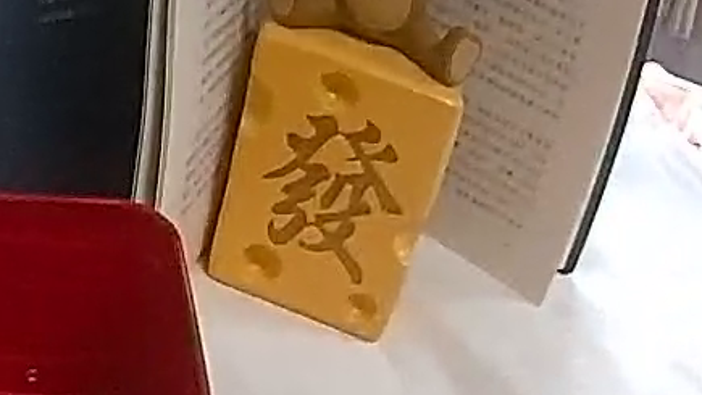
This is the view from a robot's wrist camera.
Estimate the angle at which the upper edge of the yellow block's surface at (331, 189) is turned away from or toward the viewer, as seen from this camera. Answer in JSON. {"direction": "toward", "degrees": 23}
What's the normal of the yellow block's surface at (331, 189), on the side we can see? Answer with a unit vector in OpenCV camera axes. x=-0.08, y=0.40, z=-0.91
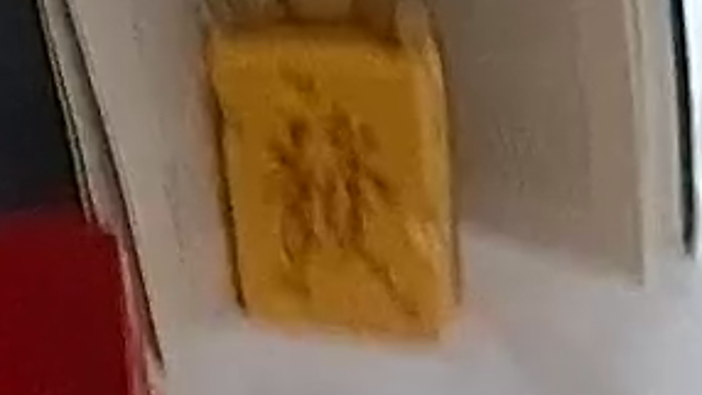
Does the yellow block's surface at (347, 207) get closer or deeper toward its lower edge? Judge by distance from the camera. deeper
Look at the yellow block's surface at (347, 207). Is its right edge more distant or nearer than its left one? nearer
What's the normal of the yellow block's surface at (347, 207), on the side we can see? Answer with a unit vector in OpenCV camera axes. x=-0.25, y=0.34, z=-0.91
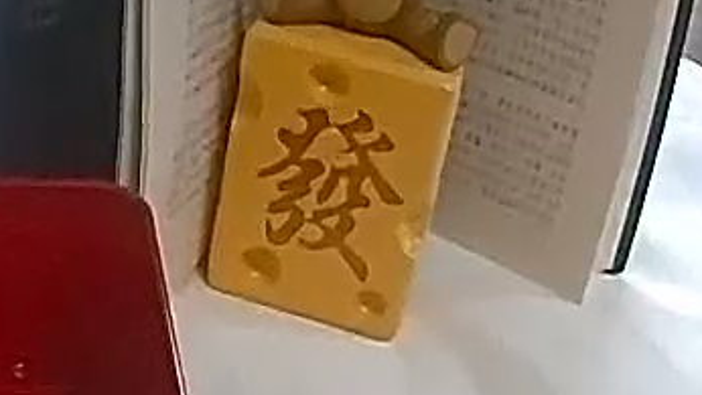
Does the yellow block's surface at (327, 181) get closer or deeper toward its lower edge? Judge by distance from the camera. deeper
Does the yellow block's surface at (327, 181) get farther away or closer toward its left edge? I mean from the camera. farther away
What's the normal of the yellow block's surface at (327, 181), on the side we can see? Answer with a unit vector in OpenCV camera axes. x=-0.16, y=0.34, z=-0.93
